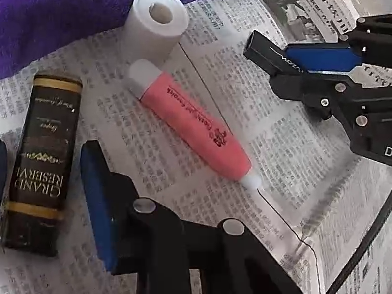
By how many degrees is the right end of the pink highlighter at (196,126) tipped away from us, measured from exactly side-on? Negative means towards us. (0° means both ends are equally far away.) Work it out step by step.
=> Ends: right (258,190); left (130,65)
Axis, left to right (right, down, forward): x=0.71, y=0.67, z=0.21
Result: 10
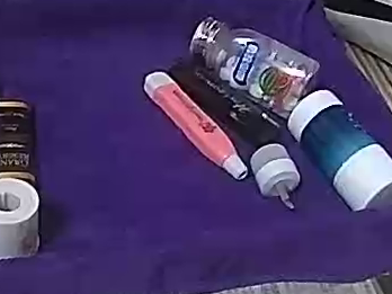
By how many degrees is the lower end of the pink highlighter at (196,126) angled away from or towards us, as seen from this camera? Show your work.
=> Ends: lower (245,177); upper (147,75)
Axis, upper to lower (right, down, forward): x=0.61, y=0.64, z=-0.47
Result: 29° towards
